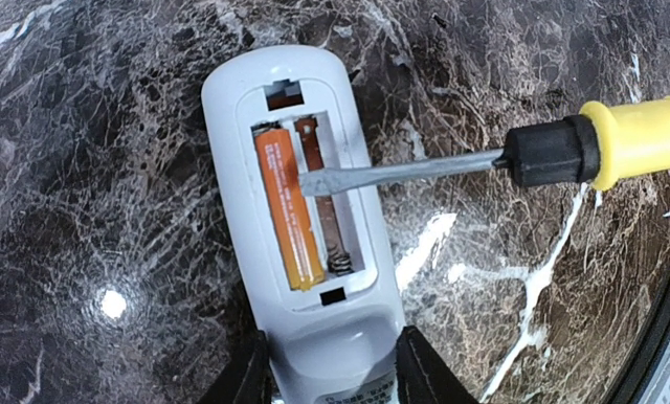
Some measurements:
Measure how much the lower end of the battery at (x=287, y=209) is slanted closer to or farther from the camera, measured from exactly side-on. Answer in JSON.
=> {"direction": "farther", "degrees": 3}
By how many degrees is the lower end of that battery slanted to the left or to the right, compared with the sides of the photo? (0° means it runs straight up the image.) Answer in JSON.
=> {"direction": "right", "degrees": 14}
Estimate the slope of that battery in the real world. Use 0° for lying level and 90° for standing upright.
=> 0 deg.
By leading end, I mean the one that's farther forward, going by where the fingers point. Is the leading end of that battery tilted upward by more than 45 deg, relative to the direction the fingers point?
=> Yes.
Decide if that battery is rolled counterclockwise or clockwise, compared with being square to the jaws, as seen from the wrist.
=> CCW.
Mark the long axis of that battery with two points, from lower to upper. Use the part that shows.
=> (x=308, y=290) and (x=268, y=128)
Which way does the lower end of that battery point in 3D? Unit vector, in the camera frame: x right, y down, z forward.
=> x=0.24, y=0.97, z=0.06
